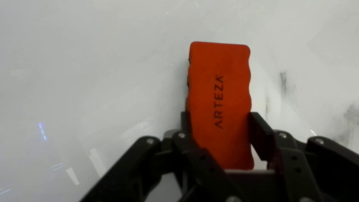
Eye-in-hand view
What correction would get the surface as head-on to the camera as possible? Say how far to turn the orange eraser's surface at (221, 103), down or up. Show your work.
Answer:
Normal (right, down, forward): [0.06, -0.23, -0.97]
Result: Turn it down by 13 degrees
